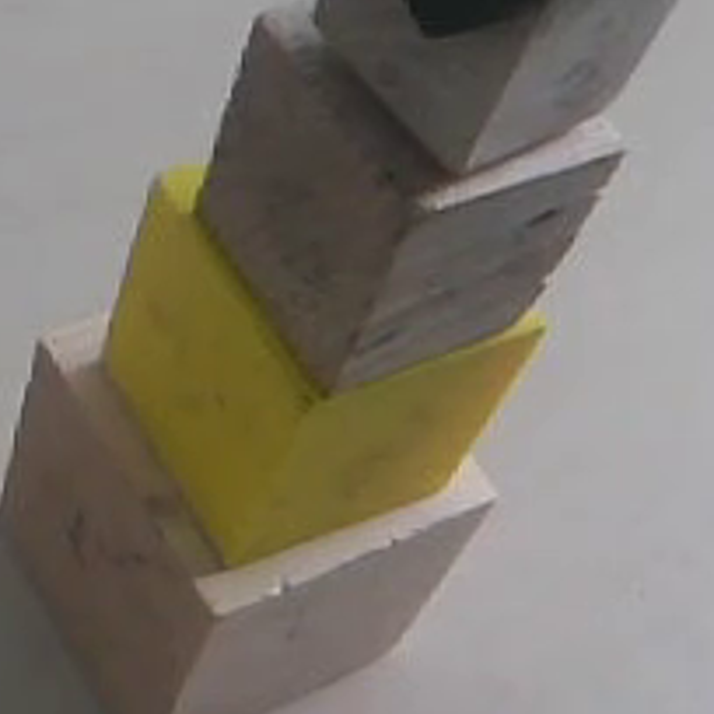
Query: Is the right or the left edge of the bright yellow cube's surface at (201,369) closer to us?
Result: the right edge
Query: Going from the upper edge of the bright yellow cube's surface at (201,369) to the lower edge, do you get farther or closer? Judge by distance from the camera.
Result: farther
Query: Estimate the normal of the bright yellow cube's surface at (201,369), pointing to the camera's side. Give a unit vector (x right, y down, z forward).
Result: [-0.79, 0.26, -0.55]
